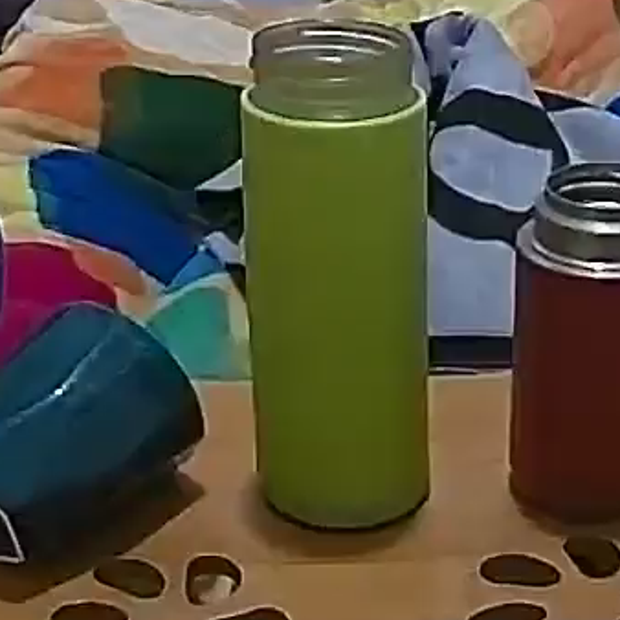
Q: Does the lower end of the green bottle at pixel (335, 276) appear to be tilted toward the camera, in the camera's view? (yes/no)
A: no
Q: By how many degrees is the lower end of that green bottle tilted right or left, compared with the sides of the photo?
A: right by 1 degree
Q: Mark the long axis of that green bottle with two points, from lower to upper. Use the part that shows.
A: (345, 528) and (332, 21)
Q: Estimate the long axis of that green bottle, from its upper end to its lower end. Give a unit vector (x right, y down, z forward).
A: [0.02, 0.89, 0.46]
